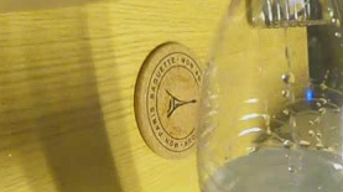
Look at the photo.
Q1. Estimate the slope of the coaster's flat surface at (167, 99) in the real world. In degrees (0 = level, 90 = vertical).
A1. 1°

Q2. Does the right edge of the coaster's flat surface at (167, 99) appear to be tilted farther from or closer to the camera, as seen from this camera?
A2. Farther

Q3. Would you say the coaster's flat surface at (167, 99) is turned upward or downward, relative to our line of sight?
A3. Up

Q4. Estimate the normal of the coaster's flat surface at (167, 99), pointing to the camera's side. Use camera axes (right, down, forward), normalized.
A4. x=0.76, y=-0.10, z=-0.64

